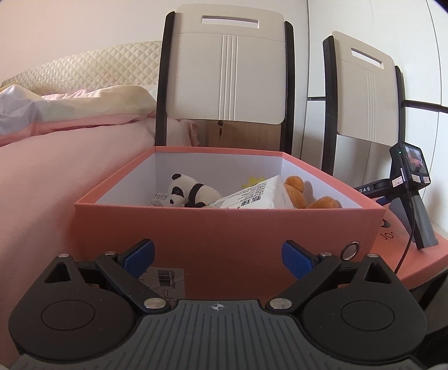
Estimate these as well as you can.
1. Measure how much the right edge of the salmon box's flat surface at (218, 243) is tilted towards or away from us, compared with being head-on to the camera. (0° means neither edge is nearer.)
5 deg away from us
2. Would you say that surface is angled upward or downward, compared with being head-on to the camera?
downward
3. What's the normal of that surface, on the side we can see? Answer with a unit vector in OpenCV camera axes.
[0.10, 0.31, -0.95]
